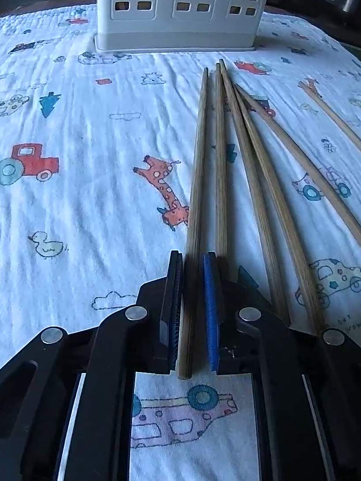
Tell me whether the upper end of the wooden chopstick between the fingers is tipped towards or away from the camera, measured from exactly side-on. Away
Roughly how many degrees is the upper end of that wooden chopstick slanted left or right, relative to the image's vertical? Right by 4 deg
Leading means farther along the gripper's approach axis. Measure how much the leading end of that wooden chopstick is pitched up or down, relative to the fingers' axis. Up by 38 deg
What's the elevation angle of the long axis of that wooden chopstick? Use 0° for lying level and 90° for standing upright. 1 deg
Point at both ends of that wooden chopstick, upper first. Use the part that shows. (205, 68) and (183, 379)
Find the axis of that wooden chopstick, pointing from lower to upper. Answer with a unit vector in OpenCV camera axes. (0.09, -0.89, 0.45)
